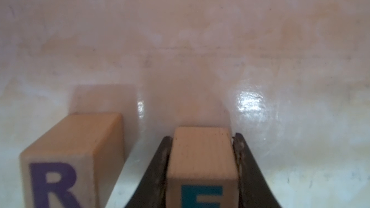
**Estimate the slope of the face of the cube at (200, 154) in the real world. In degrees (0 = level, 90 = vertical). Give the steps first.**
Normal (right, down, forward): [0.00, -0.91, -0.42]
Up: [-0.04, 0.43, -0.90]
Result: 90 deg.

